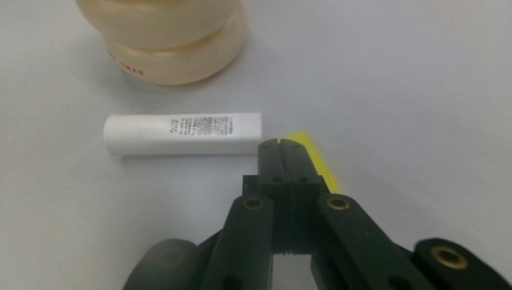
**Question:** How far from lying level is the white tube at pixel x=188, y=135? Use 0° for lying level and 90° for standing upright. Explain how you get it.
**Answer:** Ends: right x=261, y=133; left x=104, y=137
Axis, left to right (right, down, forward): x=1.00, y=-0.02, z=0.02
Up: x=-0.02, y=-0.46, z=-0.89
Result: 2 degrees.

